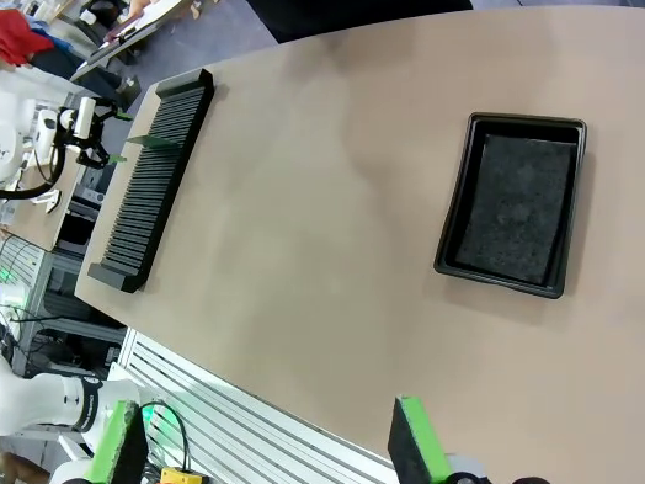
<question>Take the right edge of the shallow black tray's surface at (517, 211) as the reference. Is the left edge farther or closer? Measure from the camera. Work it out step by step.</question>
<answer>Normal (right, down, forward): x=-0.57, y=-0.33, z=-0.75
Result: farther</answer>
